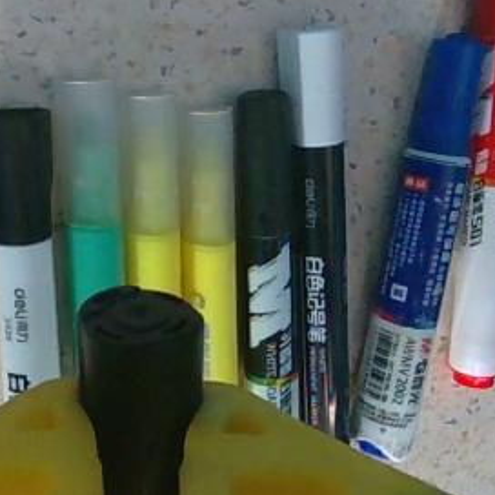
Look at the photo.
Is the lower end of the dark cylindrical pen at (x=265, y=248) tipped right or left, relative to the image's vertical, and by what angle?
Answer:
Right by 1°
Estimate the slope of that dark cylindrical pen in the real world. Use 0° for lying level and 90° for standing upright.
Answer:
2°
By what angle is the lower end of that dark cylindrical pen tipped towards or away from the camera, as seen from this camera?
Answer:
Away by 19°
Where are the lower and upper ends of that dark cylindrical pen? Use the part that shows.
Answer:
(x=267, y=414) and (x=263, y=89)
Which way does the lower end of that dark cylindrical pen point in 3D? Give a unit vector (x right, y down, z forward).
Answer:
[0.01, 0.95, 0.30]
